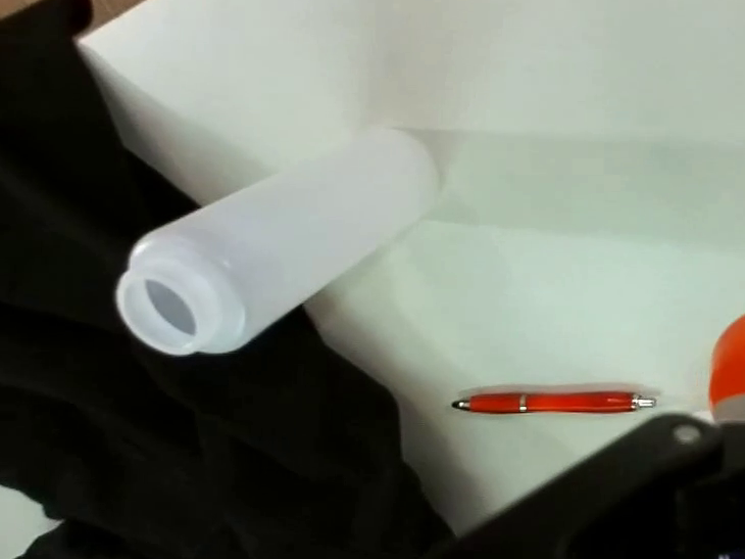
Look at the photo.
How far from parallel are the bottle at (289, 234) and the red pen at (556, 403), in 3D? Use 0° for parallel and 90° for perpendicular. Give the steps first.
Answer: Ends: right (426, 150); left (131, 331)
Axis, left to right (right, down, forward): [0.54, -0.46, 0.71]
Other ends: right (655, 402); left (452, 403)
Other axis, left to right: [0.77, -0.06, -0.63]
Result: 90 degrees
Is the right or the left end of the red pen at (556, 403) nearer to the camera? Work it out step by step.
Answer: Ends: left (452, 403); right (655, 402)
Axis, right to left (right, down, forward): [-0.77, 0.06, 0.63]
Result: right
